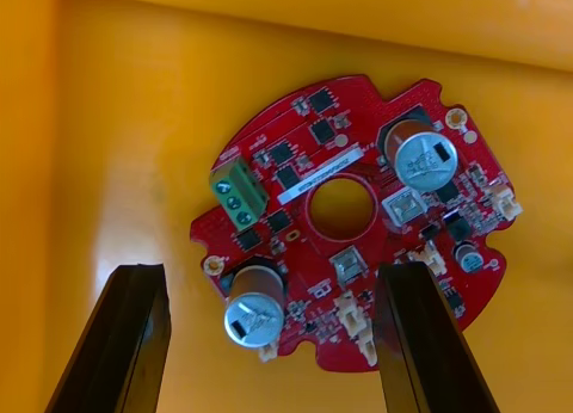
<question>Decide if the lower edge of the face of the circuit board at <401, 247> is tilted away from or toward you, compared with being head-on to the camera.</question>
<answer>Away</answer>
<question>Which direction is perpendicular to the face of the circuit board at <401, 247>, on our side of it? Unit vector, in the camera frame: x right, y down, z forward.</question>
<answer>x=0.00, y=0.44, z=-0.90</answer>
